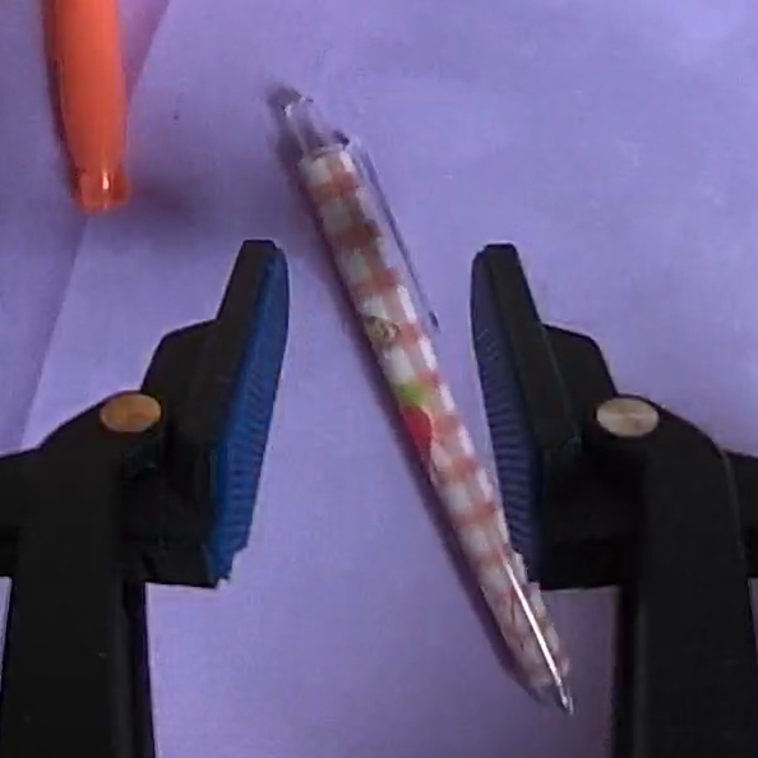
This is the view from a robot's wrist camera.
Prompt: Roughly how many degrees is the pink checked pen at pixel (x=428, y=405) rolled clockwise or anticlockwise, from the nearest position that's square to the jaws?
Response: anticlockwise by 24 degrees

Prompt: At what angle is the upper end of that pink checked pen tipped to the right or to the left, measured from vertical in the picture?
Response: left by 22 degrees

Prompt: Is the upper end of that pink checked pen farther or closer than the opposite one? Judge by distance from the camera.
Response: closer

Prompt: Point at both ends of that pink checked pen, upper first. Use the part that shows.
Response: (x=305, y=84) and (x=560, y=714)

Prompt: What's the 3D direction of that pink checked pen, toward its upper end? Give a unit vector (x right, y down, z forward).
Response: x=-0.36, y=-0.93, z=-0.10

